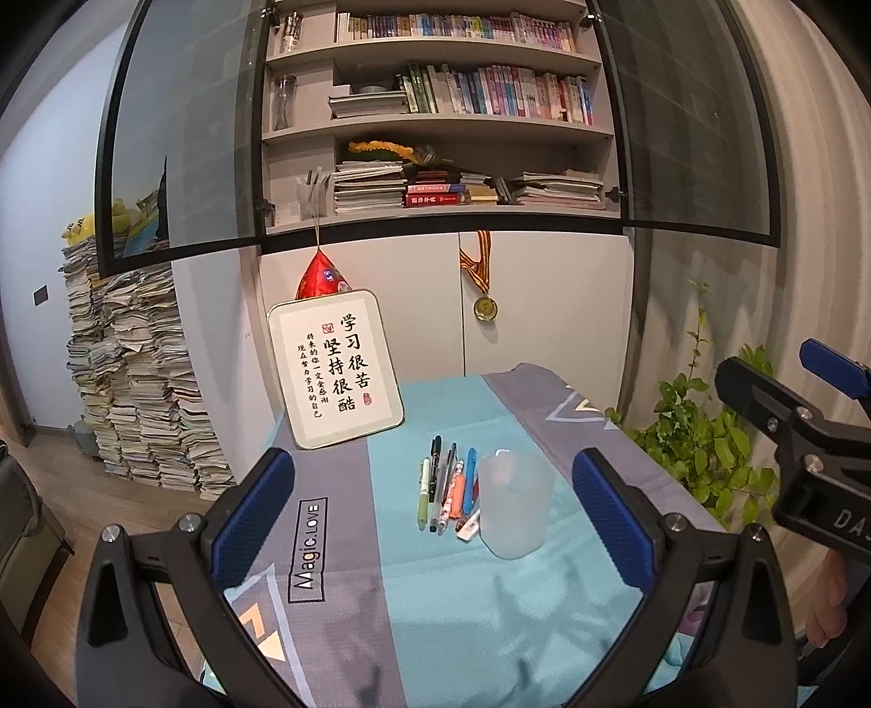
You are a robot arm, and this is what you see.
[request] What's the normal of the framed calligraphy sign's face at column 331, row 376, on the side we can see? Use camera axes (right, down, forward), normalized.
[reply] x=0.39, y=-0.13, z=-0.91
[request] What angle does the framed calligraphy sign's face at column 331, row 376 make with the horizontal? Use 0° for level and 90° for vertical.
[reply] 65 degrees
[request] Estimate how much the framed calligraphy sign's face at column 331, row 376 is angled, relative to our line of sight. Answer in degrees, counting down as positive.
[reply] -4
